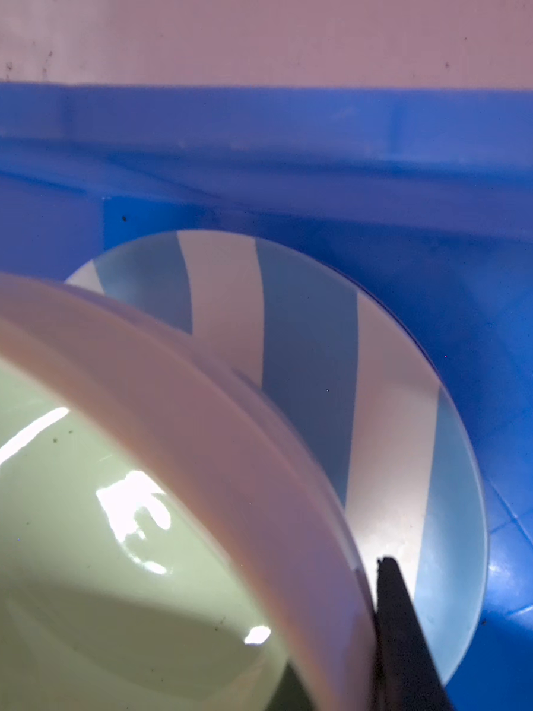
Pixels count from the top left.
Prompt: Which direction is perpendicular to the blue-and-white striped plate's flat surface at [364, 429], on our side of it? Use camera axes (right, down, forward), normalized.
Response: x=-0.49, y=0.25, z=-0.83

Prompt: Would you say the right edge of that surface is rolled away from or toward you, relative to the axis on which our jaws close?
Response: Toward

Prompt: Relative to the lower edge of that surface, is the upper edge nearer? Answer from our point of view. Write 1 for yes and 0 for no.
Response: 1

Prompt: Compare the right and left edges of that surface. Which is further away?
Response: The left edge

